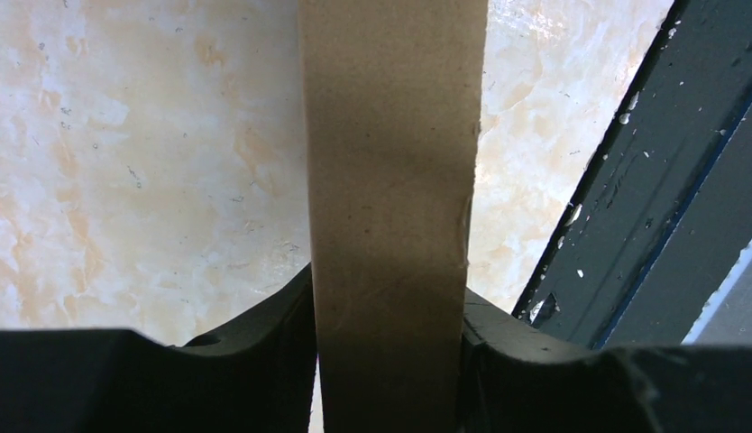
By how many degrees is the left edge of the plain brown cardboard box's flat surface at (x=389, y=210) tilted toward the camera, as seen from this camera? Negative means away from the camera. 2
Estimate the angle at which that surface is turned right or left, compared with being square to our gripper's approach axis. 0 deg.
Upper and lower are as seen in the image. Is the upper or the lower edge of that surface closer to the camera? Upper.
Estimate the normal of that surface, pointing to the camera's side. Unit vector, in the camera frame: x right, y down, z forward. x=0.00, y=0.30, z=-0.95
